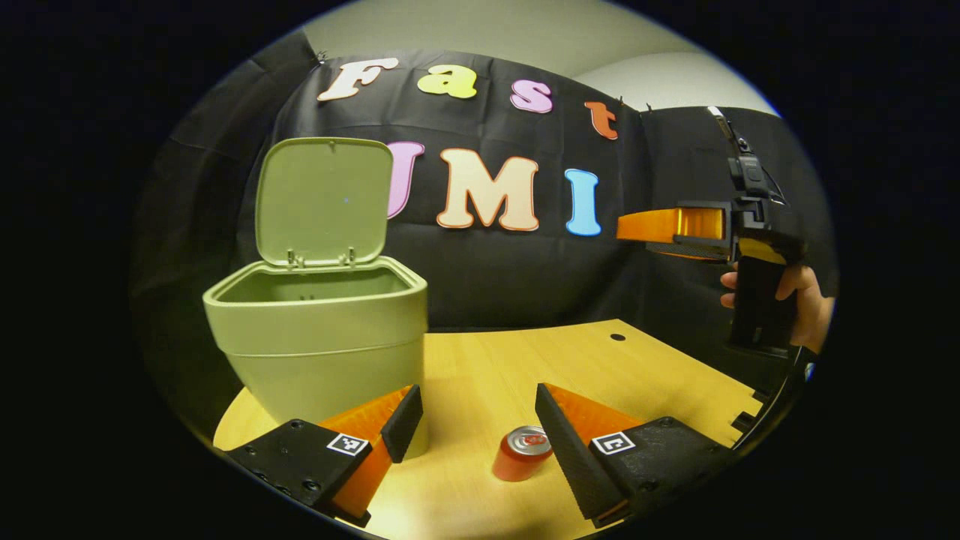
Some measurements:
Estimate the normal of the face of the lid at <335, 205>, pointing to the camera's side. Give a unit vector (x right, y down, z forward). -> (0.54, 0.28, -0.79)
